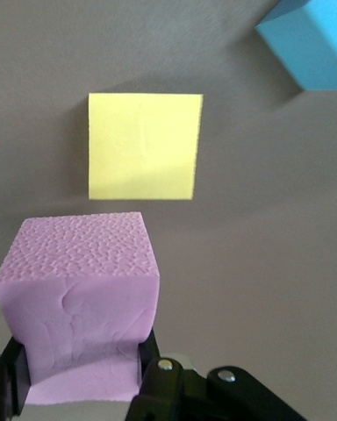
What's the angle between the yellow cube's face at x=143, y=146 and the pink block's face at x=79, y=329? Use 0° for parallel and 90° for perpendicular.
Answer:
4°
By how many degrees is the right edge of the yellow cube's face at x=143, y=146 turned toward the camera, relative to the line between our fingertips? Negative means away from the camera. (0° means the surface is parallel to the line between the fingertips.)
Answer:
0
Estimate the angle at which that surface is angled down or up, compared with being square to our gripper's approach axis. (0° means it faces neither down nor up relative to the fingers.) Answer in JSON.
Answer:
{"direction": "down", "degrees": 13}
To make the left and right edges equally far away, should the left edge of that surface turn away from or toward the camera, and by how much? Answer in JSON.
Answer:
{"turn": "away", "degrees": 7}
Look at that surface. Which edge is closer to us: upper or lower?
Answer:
The upper edge
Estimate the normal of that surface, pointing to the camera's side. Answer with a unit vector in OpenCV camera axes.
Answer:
x=0.19, y=0.33, z=-0.93
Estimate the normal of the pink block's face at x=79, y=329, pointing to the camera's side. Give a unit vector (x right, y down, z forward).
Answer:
x=0.20, y=0.39, z=-0.90
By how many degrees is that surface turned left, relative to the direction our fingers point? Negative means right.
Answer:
-1
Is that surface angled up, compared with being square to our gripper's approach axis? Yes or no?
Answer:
No
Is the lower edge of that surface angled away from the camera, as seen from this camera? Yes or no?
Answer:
Yes
